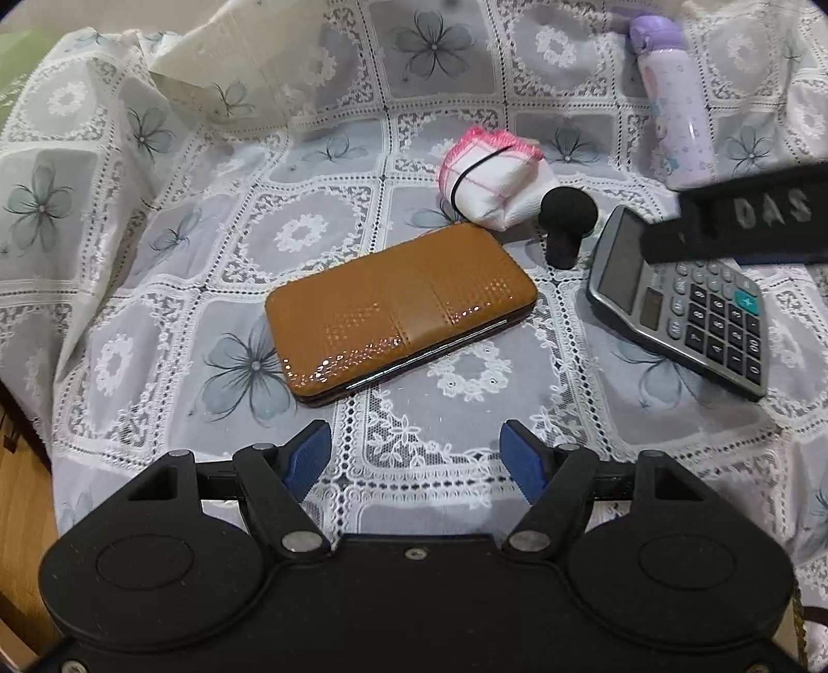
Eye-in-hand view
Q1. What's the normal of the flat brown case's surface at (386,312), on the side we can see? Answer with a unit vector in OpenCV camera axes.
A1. x=-0.03, y=-0.55, z=-0.83

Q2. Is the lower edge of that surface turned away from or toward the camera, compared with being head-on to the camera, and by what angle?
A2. 37° toward the camera

